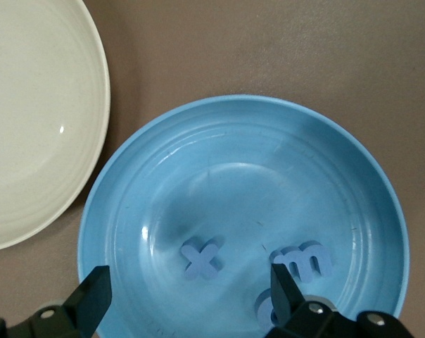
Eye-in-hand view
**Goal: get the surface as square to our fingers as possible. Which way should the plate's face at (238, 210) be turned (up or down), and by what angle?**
Turn it down by 2 degrees

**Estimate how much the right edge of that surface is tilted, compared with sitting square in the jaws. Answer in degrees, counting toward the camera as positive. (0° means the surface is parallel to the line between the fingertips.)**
3

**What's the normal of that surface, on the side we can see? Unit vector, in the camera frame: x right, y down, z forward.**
x=-0.04, y=0.07, z=-1.00

